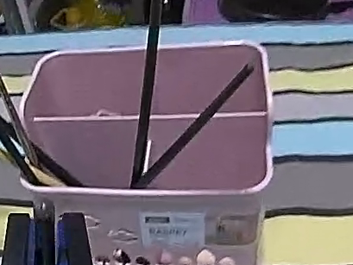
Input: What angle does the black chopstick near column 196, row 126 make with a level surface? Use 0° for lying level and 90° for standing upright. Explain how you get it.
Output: Ends: lower column 137, row 188; upper column 253, row 63
Axis, upper to lower (right, down, forward): [-0.60, 0.62, -0.51]
Up: [-0.09, -0.74, -0.66]
Result: 4°
